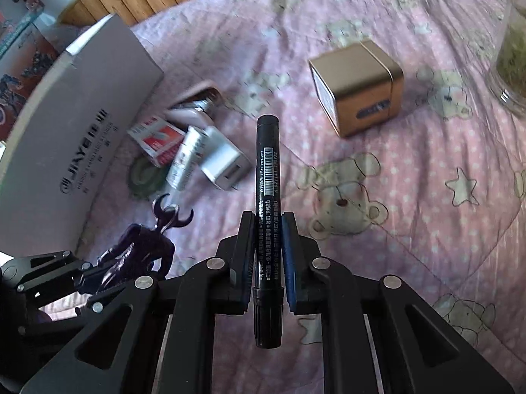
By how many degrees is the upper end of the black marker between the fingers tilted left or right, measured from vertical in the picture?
0 deg.

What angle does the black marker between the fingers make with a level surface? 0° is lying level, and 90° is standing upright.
2 deg.

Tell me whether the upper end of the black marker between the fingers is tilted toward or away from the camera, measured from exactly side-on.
Away.

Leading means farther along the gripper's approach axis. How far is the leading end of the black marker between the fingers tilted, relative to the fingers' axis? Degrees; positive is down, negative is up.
-48

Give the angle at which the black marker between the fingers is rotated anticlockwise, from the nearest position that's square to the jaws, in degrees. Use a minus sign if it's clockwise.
0

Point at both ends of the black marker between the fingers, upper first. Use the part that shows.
(267, 114) and (267, 349)

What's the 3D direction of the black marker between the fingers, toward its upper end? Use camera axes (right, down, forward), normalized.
(0.01, -0.95, 0.31)

